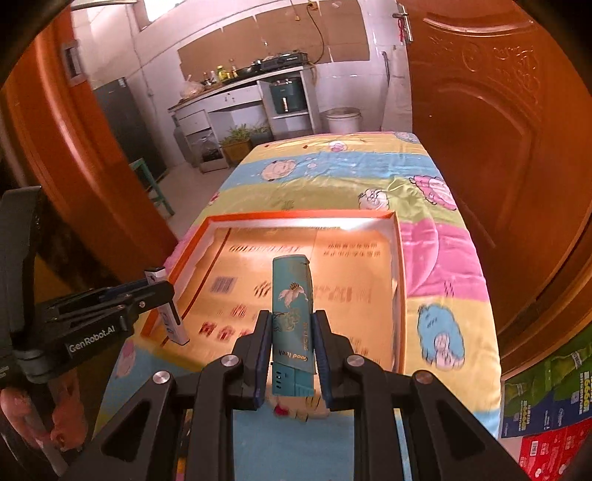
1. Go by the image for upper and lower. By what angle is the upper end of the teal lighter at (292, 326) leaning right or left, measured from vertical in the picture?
1 deg left
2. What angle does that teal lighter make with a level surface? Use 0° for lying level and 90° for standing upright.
11 deg
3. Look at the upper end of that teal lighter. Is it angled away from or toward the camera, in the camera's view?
Away
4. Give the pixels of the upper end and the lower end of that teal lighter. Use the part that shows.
(291, 254) and (293, 396)
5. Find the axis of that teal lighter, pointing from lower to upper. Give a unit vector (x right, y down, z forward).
[-0.02, -0.83, 0.56]
